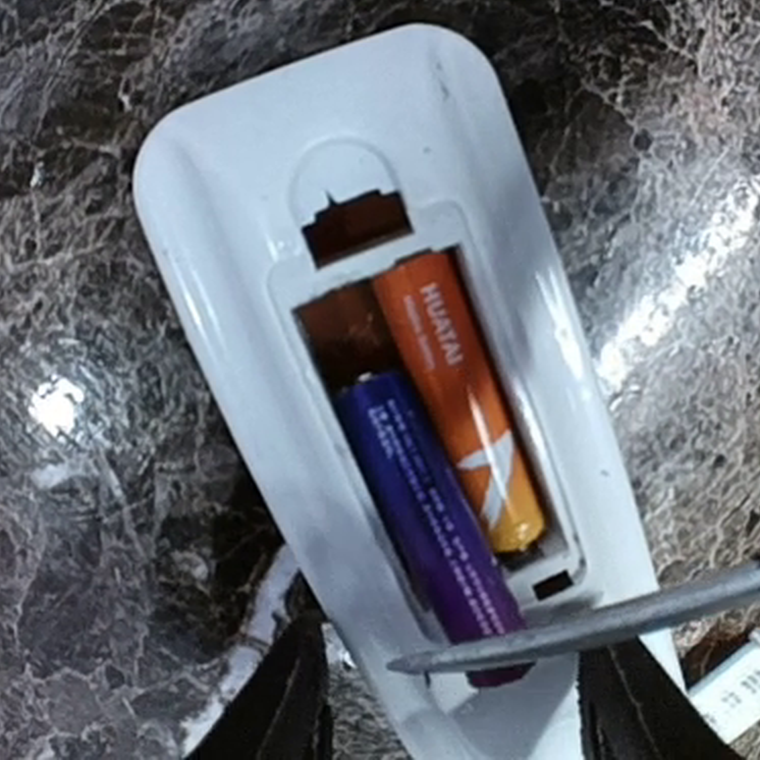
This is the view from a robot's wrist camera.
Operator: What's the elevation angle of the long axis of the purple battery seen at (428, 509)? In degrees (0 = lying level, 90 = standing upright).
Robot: 16 degrees
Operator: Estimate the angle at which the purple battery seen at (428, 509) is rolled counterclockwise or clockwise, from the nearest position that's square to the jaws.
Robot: counterclockwise by 26 degrees
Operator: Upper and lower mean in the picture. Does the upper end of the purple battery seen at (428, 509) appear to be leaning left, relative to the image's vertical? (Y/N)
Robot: Y
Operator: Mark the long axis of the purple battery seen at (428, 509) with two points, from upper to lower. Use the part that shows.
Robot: (370, 375) and (490, 643)
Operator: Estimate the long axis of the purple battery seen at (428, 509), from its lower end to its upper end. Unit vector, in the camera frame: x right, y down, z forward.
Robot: [-0.39, -0.92, 0.02]
